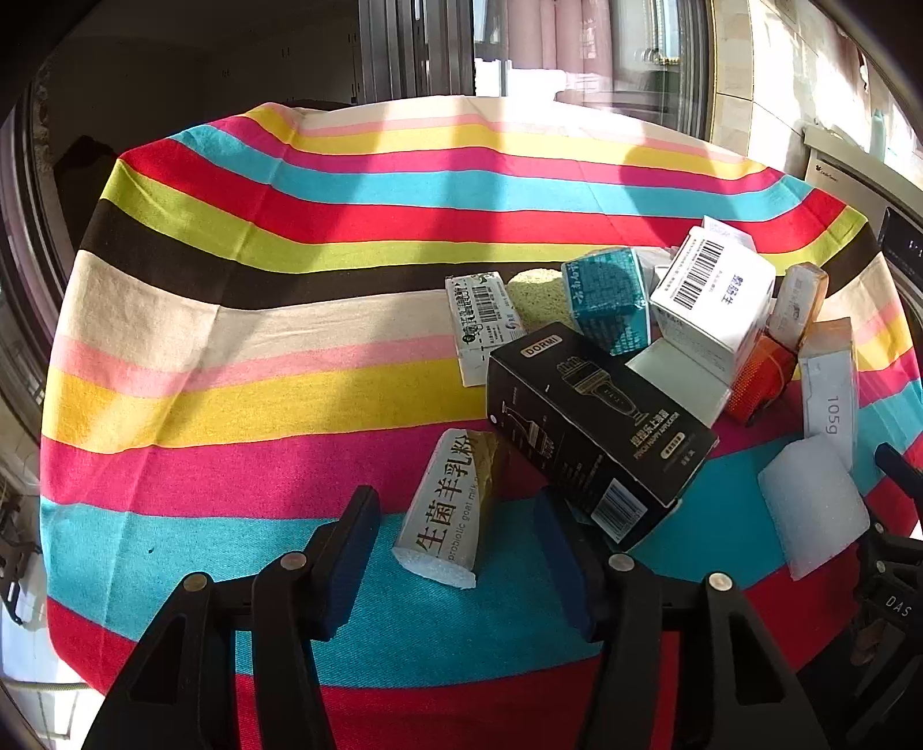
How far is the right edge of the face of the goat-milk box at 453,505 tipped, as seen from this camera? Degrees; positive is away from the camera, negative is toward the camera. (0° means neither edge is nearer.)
-4
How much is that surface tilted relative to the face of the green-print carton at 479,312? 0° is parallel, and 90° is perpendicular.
6°
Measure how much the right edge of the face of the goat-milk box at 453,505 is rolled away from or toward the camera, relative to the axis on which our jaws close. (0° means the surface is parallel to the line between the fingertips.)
toward the camera by 4°
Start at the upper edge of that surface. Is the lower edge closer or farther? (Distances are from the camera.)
closer
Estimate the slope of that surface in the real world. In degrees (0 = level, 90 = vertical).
6°
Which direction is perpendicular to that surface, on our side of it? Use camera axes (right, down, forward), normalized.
x=-0.05, y=-0.68, z=-0.73
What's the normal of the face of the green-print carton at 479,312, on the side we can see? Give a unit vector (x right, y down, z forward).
x=-0.11, y=-0.73, z=-0.68
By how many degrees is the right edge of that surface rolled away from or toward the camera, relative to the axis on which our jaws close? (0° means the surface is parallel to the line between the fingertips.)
toward the camera by 8°
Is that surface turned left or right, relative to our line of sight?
left
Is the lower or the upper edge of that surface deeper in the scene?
the upper edge
